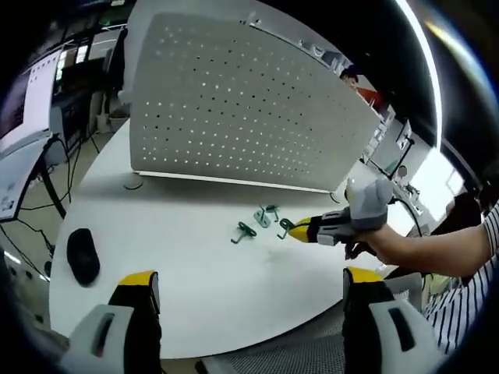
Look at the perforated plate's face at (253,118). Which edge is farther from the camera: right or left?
Right.
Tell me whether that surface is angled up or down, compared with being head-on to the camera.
Down.
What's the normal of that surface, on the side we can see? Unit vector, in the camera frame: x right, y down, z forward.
(0.27, 0.66, -0.70)
